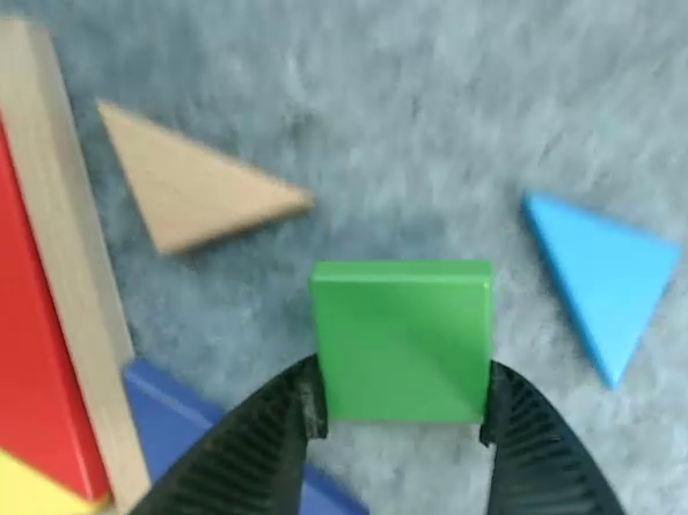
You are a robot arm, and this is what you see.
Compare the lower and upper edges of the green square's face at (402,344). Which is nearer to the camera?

the upper edge

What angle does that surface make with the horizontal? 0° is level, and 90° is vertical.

16°

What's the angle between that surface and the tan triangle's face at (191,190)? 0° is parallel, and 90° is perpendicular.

20°

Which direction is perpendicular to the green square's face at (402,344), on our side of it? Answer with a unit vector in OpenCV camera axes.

[-0.18, 0.39, -0.90]

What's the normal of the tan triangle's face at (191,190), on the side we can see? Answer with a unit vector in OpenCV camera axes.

[-0.07, 0.07, -0.99]

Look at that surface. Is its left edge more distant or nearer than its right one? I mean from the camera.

more distant

